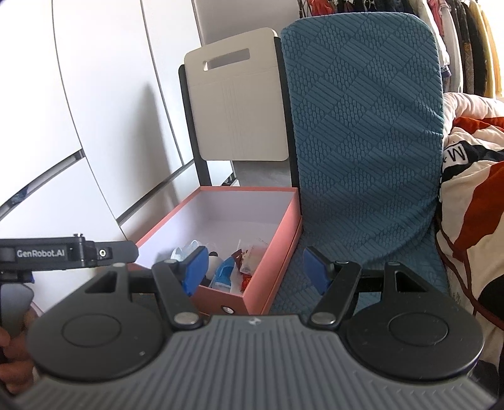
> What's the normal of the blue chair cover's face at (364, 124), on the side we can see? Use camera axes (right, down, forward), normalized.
x=-0.41, y=0.42, z=-0.81
